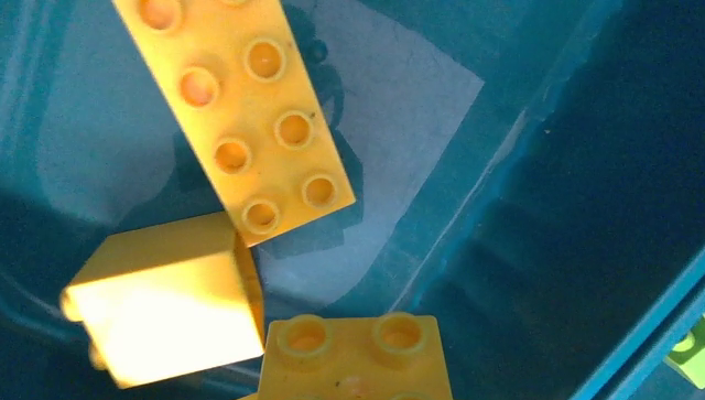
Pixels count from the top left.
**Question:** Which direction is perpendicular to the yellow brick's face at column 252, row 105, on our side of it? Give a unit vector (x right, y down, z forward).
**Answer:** x=0.23, y=0.28, z=-0.93

